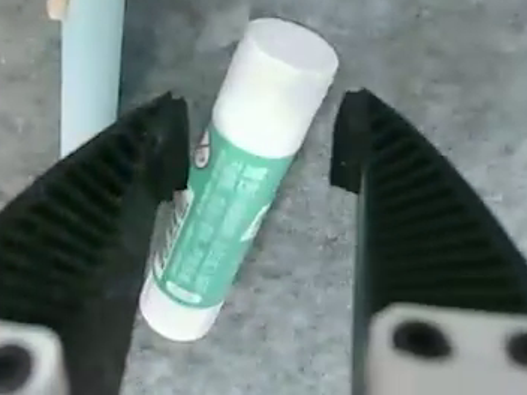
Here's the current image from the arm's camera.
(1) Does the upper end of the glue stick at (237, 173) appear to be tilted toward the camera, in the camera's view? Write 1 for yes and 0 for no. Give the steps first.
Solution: Ends: upper (302, 25); lower (166, 337)
Axis, lower to upper (right, down, forward): [0.35, -0.73, -0.59]
Result: 1
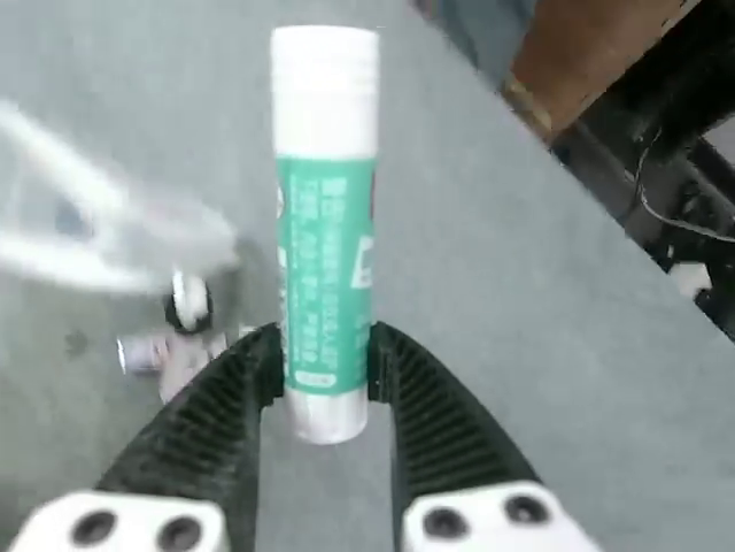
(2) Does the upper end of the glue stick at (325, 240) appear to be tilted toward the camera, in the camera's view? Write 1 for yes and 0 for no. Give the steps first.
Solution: Ends: upper (325, 25); lower (325, 444)
Axis, lower to upper (right, down, forward): [0.02, -0.95, -0.30]
Result: 1
